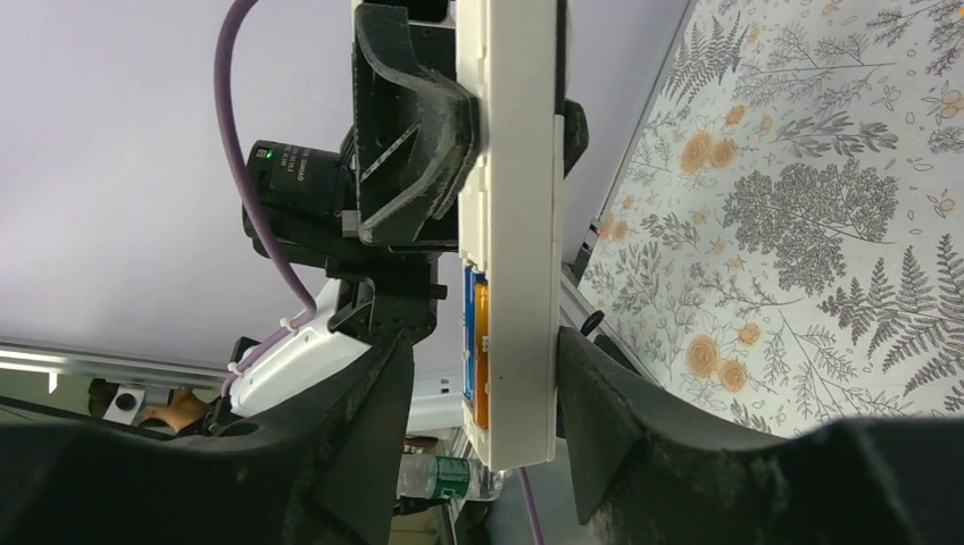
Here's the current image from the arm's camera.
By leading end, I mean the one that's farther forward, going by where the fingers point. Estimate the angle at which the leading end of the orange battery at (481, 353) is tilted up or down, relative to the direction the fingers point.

51° up

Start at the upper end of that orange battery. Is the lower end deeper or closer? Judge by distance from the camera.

deeper

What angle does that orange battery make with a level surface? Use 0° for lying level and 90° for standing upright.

15°

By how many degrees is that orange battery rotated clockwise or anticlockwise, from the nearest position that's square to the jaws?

1° clockwise

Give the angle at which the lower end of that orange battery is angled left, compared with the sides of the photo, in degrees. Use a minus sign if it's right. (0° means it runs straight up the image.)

0

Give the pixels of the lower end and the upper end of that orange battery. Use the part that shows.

(481, 428) and (482, 282)

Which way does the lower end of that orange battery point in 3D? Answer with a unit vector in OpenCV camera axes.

x=-0.01, y=0.98, z=0.18

